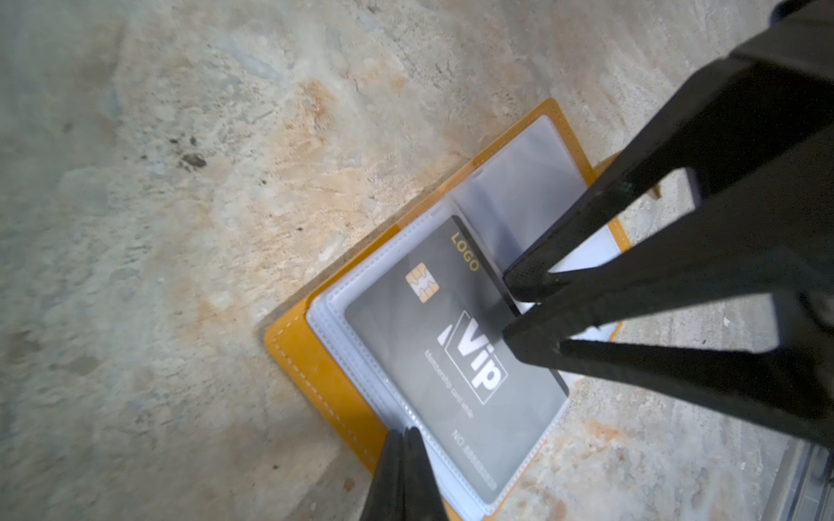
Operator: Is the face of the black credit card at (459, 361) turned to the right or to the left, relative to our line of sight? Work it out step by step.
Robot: Normal (right, down, forward): [0.39, -0.12, -0.91]
Result: right
